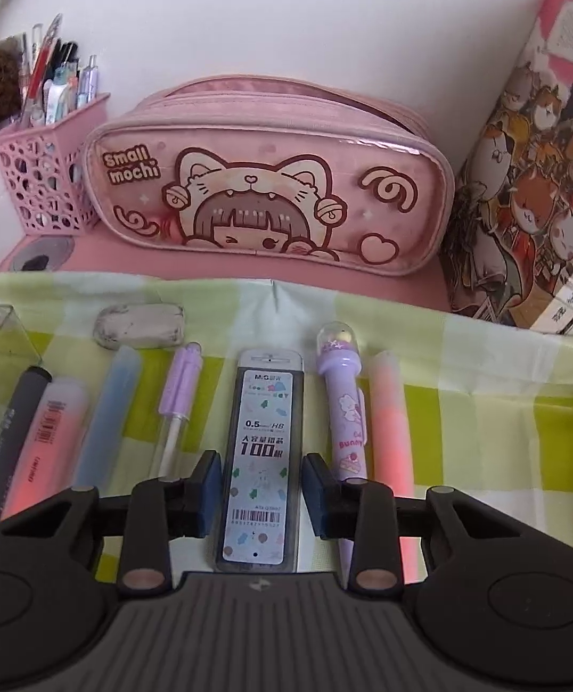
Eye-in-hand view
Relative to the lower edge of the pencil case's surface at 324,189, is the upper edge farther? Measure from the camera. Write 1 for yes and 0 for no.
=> 0
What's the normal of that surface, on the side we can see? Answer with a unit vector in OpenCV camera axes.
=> (-0.06, 0.73, -0.68)
